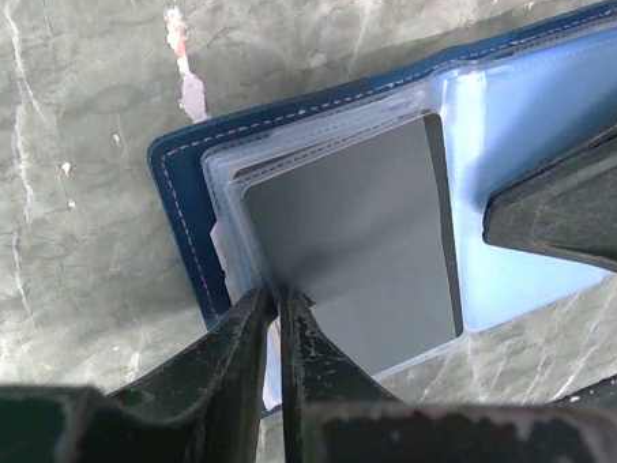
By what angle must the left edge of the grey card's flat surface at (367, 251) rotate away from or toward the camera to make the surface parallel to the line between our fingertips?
Turn it 18 degrees away from the camera.

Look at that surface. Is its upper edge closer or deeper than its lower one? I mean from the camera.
Closer.

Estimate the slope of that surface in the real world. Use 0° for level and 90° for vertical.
5 degrees.

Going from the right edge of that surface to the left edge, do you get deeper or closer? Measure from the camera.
Closer.

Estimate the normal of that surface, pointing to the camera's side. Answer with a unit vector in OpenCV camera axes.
[0.31, 0.48, -0.82]

